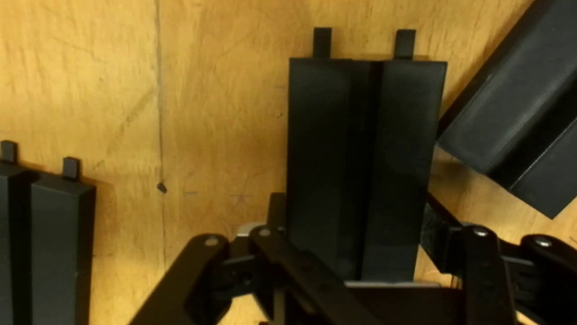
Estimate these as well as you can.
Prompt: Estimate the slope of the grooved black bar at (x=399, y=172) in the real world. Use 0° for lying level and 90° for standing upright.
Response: 2 deg

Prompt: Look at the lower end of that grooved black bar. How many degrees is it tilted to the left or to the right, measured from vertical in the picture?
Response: 6 deg to the left

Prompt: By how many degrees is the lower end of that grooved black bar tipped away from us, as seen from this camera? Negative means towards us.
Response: 22

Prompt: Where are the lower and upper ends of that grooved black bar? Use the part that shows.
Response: (x=388, y=285) and (x=411, y=60)

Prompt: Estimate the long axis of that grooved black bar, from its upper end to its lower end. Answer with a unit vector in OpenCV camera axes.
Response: (0.02, 0.95, 0.32)

